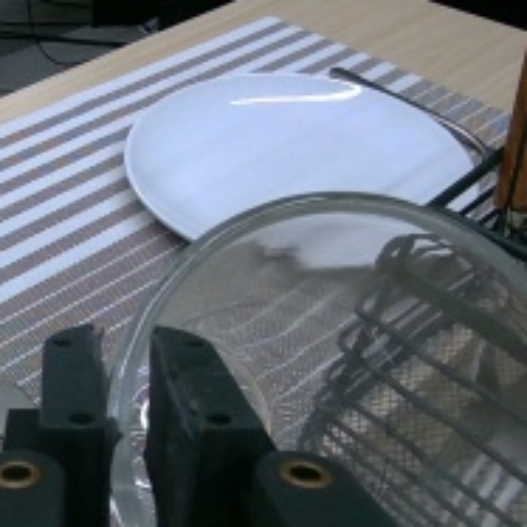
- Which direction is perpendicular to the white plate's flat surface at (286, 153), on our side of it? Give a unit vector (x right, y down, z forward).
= (0.19, -0.70, -0.68)
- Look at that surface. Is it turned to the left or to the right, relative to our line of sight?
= To the right
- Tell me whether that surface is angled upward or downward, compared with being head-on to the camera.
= Upward
